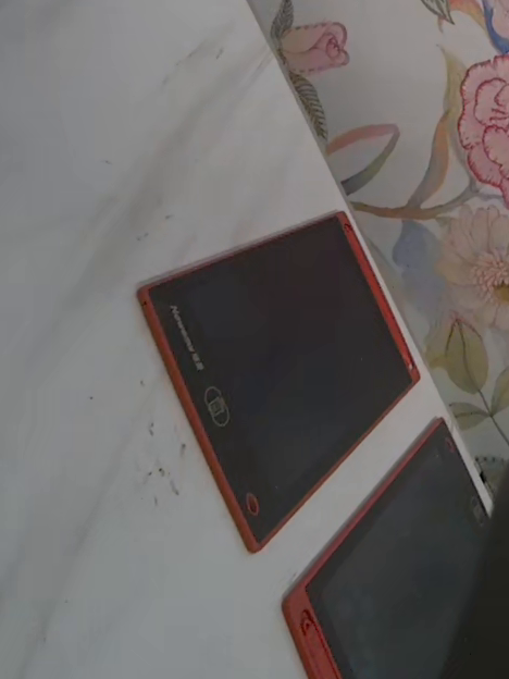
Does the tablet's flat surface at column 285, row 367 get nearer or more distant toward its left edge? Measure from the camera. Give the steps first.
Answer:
Normal (right, down, forward): (0.71, -0.34, -0.61)
Result: Nearer
